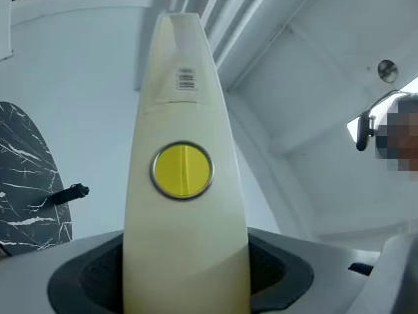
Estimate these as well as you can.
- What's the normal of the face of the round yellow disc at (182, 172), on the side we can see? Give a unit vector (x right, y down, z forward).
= (0.18, -0.39, -0.90)
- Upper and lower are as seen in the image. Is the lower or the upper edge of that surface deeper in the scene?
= Upper.
